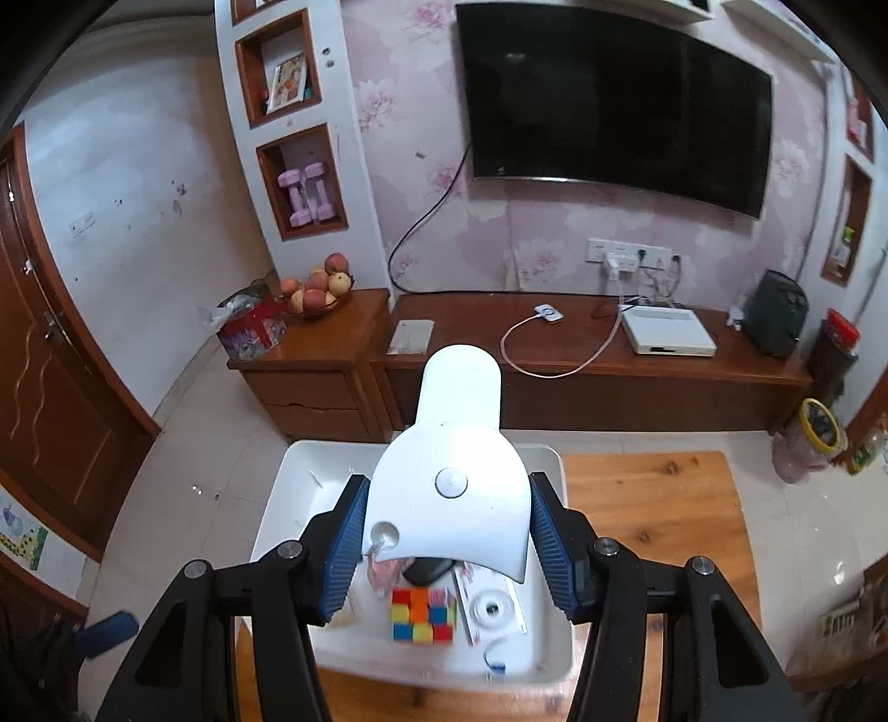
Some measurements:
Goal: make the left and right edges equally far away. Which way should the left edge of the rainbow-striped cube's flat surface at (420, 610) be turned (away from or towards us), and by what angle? turn it 13° towards us
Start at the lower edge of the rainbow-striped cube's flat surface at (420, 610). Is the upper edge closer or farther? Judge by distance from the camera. farther
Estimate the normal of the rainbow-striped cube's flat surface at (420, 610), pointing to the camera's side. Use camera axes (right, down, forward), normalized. [-0.16, -0.75, -0.64]
